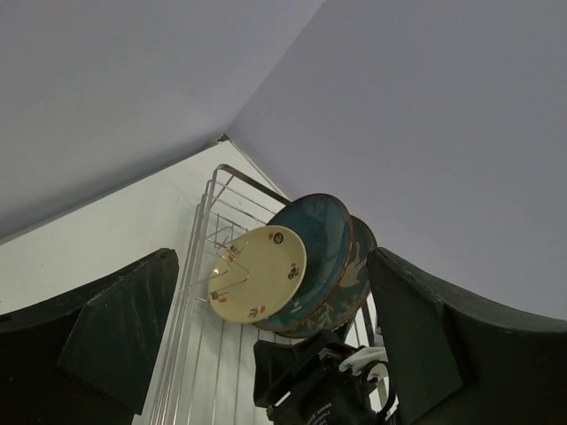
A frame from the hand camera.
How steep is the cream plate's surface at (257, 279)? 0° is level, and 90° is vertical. 64 deg
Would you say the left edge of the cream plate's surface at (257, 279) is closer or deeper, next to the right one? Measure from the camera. Deeper
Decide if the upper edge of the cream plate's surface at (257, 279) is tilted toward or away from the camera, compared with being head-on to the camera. Away from the camera
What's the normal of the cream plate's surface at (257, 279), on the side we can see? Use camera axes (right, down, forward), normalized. [-0.45, -0.62, -0.65]
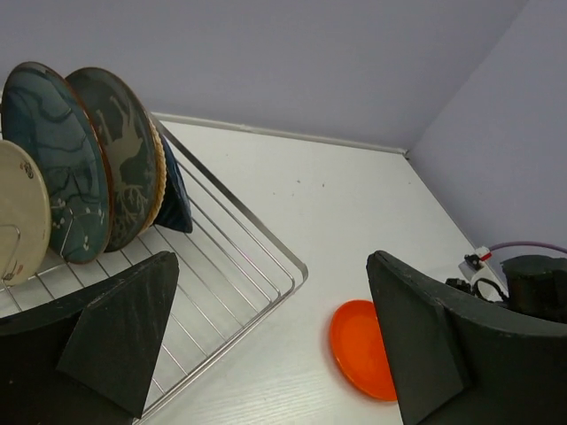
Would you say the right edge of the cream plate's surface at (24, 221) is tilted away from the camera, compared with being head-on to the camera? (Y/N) N
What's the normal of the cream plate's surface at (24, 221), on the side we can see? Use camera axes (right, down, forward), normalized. [-0.36, 0.02, -0.93]
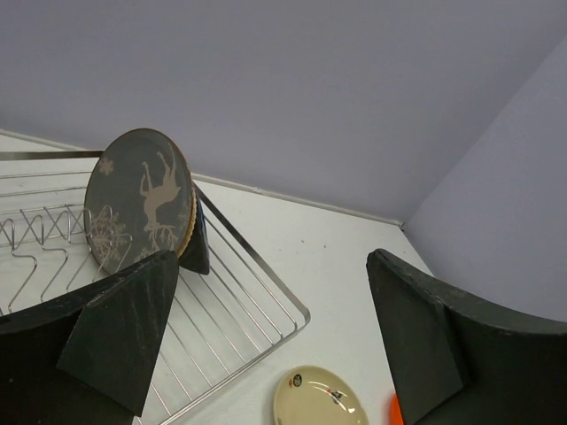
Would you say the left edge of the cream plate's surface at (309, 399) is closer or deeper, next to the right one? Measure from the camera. Closer
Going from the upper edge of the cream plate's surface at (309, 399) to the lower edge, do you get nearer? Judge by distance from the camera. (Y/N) Y
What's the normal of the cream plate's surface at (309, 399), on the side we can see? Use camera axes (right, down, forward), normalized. [0.44, -0.72, -0.53]
